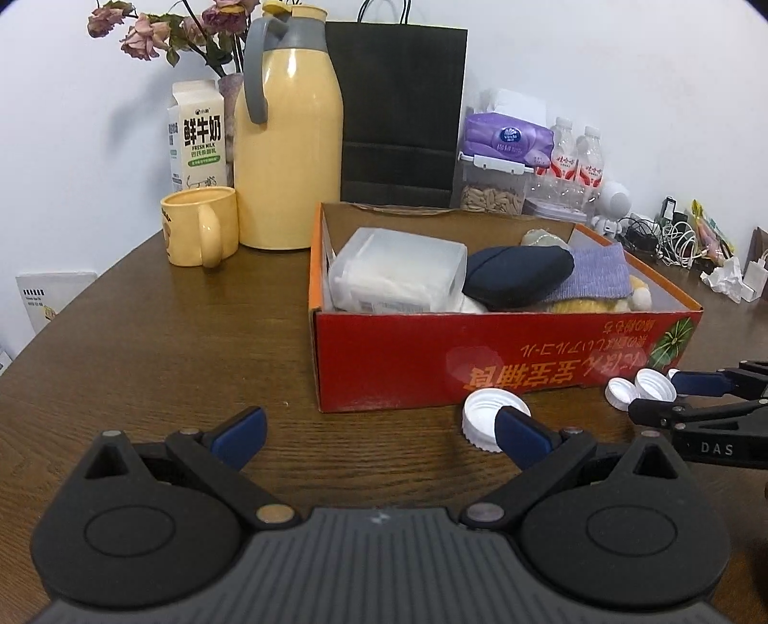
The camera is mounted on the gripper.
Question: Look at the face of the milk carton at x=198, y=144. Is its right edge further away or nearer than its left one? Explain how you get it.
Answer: Normal (right, down, forward): x=0.71, y=0.38, z=-0.59
Result: further away

